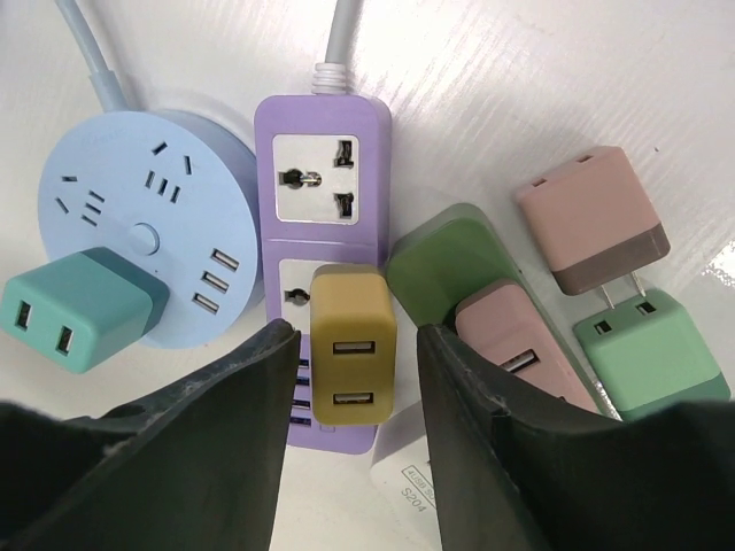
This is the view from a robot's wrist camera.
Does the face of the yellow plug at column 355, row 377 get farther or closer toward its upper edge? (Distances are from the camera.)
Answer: closer
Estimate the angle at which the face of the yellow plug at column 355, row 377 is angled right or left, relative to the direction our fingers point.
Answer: left by 1 degree
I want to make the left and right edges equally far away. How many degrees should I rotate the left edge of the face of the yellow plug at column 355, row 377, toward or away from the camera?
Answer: turn it toward the camera by 2 degrees
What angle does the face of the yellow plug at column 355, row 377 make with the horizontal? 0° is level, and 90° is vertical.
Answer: 10 degrees
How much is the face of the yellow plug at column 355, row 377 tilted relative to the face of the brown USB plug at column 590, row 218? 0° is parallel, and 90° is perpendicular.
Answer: 10 degrees
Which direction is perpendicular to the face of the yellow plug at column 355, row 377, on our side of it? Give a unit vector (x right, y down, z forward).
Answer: (0.00, 0.28, -0.96)
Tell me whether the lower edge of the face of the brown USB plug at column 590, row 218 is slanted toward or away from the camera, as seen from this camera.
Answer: away
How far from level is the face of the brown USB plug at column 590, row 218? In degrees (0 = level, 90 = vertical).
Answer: 2 degrees
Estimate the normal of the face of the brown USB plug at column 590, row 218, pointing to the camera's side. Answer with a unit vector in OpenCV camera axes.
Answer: (-0.19, 0.28, -0.94)
